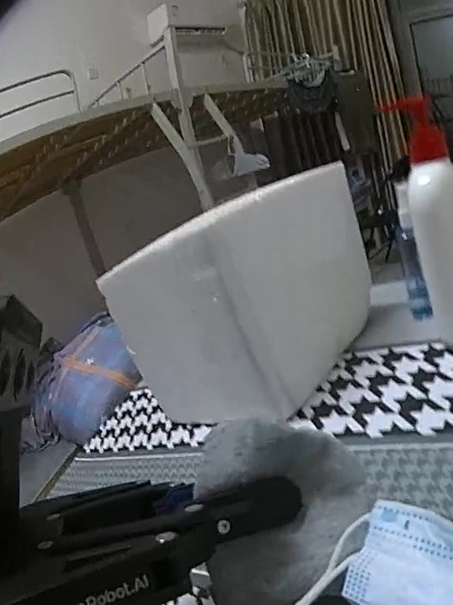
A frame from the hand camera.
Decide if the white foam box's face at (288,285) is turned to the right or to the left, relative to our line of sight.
Right
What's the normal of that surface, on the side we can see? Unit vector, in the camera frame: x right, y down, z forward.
[0.66, -0.11, -0.74]
